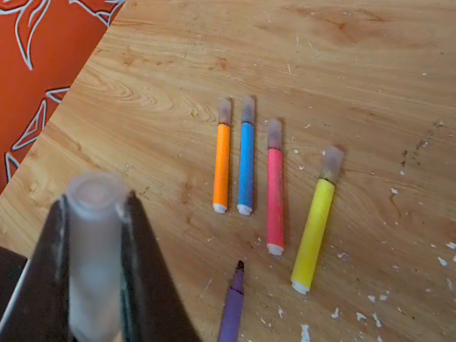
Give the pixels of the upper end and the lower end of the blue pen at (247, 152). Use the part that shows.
(249, 95) and (245, 215)
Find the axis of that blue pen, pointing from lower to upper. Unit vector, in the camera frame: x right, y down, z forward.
(0.13, -0.92, 0.38)
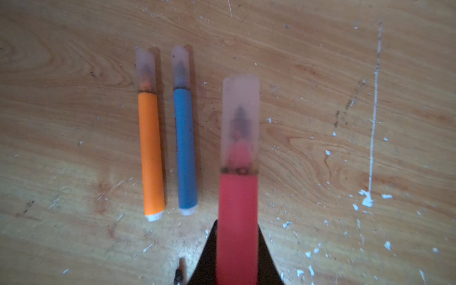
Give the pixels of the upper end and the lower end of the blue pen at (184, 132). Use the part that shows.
(179, 45) and (189, 214)
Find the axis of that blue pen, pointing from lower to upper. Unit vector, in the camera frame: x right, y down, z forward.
(-0.08, -1.00, 0.02)
